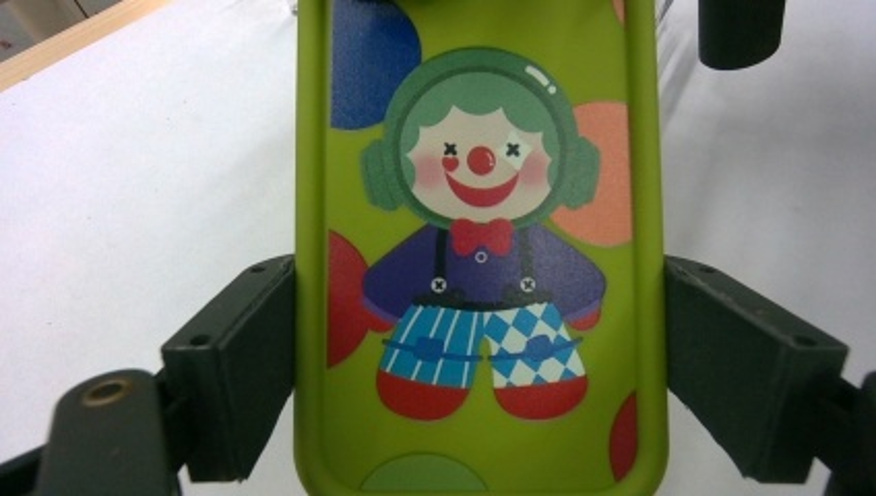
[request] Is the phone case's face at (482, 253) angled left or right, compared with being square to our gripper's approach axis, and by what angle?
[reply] Right by 1 deg.
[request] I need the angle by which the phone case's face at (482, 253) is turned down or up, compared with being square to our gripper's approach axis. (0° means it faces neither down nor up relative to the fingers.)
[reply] Up by 20 deg.
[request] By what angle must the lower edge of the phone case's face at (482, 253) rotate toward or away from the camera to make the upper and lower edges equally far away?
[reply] Turn it away from the camera by 2 deg.
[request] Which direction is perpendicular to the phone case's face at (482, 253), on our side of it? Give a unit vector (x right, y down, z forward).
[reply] [0.01, -0.04, -1.00]
